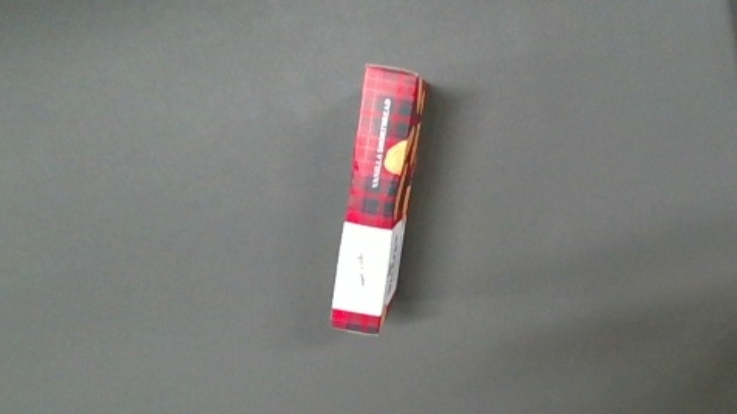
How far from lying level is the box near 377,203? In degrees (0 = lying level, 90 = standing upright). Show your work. Ends: upper 394,68; lower 361,332
Axis, lower to upper (right, down, forward): x=0.13, y=-0.98, z=-0.13
Up: x=-0.17, y=0.11, z=-0.98
Result: 0 deg
